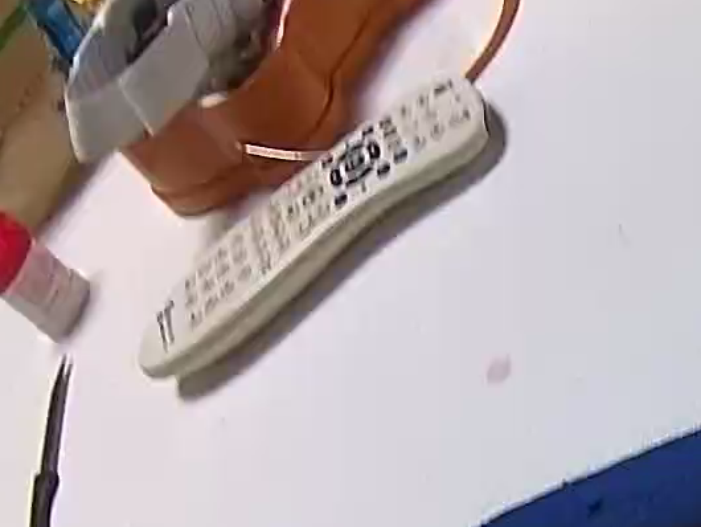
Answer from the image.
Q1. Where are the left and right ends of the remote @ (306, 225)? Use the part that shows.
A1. (149, 378) and (479, 90)

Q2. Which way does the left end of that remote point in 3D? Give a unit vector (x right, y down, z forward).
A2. [-0.78, 0.61, 0.15]

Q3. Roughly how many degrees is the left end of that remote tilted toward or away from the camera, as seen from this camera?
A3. 10 deg away.

